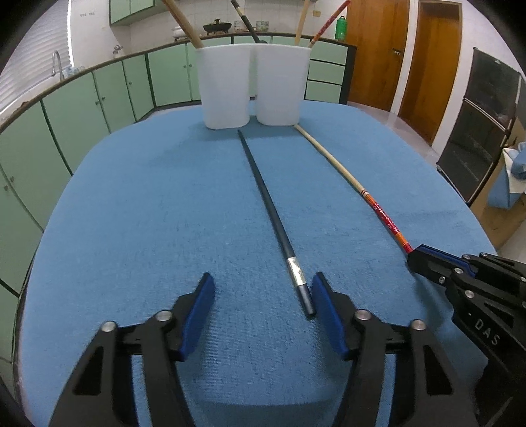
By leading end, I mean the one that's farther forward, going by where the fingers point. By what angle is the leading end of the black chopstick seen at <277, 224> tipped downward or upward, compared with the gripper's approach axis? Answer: 36° upward
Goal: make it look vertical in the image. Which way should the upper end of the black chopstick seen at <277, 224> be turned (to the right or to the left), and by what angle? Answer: turn it 22° to the right
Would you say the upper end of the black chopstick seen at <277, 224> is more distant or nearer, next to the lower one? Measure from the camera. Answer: more distant
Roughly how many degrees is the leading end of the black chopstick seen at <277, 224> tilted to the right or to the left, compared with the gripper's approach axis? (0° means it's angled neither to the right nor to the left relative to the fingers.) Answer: 18° to the left
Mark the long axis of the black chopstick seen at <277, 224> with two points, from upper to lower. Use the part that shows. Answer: <238, 131> and <313, 317>
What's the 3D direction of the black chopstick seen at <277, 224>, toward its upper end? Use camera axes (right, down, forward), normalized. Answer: (-0.26, -0.72, 0.64)
